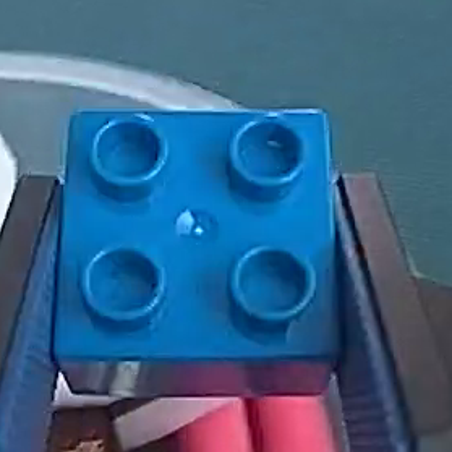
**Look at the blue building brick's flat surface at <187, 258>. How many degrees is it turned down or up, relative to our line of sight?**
17° up

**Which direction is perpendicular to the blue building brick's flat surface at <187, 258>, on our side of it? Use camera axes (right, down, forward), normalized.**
(0.02, -0.33, -0.94)

